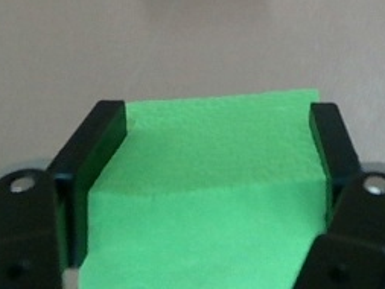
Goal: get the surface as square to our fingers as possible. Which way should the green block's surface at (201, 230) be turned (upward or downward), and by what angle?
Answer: Turn it upward by 1 degree.
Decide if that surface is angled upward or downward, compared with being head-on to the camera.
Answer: Downward.
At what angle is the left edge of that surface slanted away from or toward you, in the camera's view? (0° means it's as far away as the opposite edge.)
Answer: Away from me by 3 degrees.
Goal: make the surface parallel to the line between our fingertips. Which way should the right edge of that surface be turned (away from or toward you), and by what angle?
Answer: Turn it toward me by 2 degrees.
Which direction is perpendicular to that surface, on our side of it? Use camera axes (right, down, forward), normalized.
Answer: x=-0.07, y=0.43, z=-0.90
